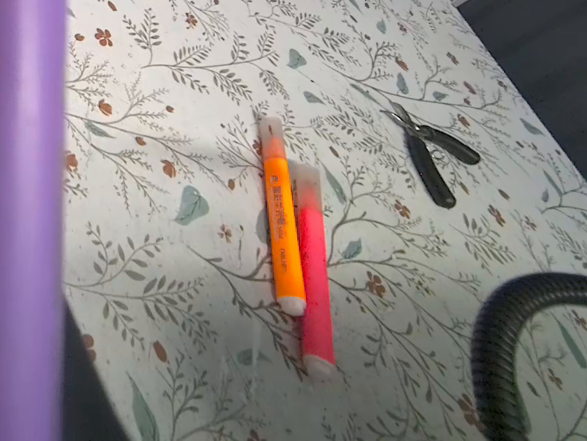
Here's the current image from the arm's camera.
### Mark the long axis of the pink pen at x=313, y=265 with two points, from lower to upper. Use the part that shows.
x=322, y=380 and x=305, y=164

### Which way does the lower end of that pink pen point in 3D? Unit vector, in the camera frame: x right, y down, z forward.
(-0.04, 0.82, -0.57)

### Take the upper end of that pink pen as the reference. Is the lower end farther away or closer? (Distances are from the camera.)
Closer

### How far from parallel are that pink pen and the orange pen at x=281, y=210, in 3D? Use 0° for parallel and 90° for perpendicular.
6 degrees

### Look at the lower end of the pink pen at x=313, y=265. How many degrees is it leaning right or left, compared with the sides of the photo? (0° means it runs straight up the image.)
Right by 4 degrees

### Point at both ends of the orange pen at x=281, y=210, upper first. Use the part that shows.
x=270, y=116 and x=293, y=315

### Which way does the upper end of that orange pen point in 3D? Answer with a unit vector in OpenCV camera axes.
(-0.03, -0.87, 0.50)

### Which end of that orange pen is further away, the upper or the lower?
Upper

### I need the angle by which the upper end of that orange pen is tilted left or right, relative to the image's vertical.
Left by 7 degrees

